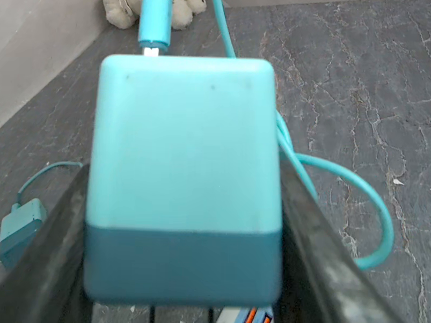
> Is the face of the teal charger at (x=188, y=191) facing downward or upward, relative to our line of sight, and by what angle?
Down by 14 degrees.
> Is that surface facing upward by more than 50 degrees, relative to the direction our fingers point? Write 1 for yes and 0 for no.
0
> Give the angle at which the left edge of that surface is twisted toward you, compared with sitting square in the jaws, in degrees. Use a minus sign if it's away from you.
-2
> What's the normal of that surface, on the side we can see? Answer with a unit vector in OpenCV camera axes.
x=0.05, y=0.17, z=-0.98
